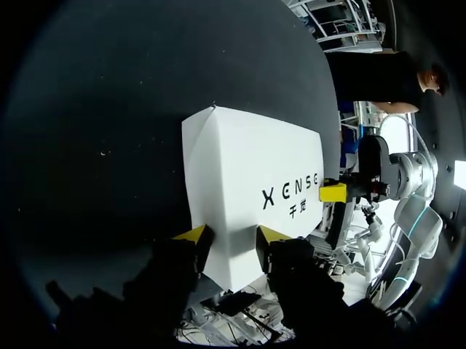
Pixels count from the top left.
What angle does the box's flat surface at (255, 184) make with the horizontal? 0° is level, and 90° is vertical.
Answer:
4°
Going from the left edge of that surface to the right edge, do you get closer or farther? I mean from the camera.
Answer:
farther
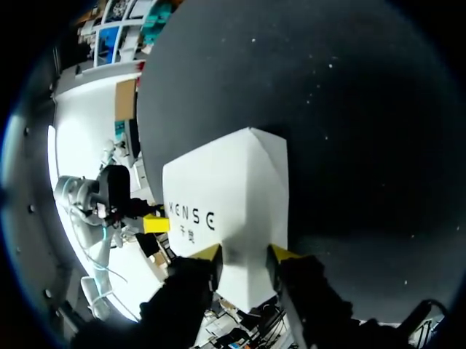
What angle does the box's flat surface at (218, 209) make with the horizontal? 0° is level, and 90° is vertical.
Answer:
15°
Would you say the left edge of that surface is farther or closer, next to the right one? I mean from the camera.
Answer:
farther
